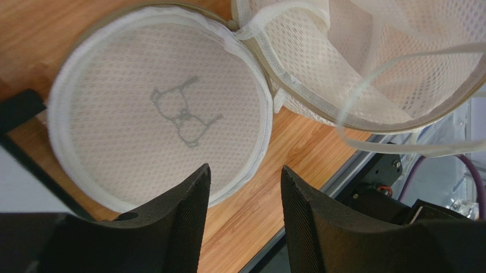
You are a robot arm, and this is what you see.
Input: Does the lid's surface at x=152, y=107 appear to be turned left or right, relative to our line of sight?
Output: right
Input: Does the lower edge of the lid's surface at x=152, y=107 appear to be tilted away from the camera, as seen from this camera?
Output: yes
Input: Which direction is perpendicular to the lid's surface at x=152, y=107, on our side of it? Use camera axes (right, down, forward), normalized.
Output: [0.47, 0.28, -0.83]
